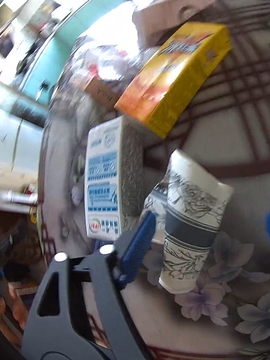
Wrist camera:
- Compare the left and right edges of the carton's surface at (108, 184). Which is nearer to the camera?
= right
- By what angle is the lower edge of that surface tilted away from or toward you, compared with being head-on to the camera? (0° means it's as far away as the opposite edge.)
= 8 degrees toward
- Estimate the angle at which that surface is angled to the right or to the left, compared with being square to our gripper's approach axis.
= 15 degrees left
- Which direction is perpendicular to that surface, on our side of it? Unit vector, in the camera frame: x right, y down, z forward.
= x=-0.61, y=-0.12, z=-0.79
